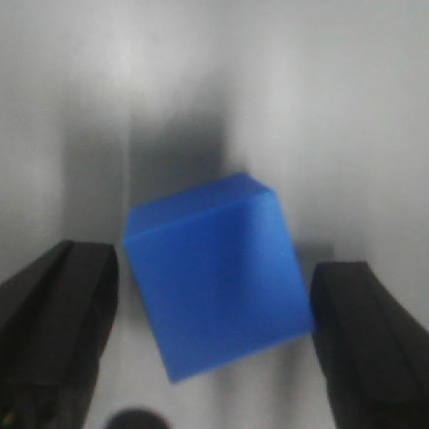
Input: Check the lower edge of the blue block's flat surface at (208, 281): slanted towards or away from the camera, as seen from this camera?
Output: Away
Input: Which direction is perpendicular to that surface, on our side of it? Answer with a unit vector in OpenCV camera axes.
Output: x=0.12, y=0.15, z=-0.98
